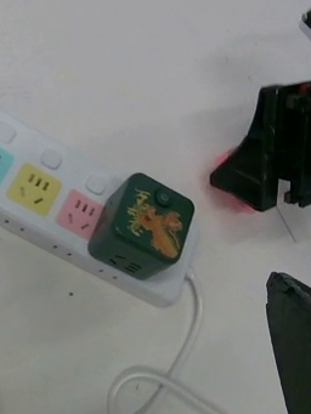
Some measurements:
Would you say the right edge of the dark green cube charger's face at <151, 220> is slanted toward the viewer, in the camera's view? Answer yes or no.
No.
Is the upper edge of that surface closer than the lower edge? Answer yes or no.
No.
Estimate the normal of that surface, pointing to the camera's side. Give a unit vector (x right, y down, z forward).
(0.42, -0.35, -0.83)
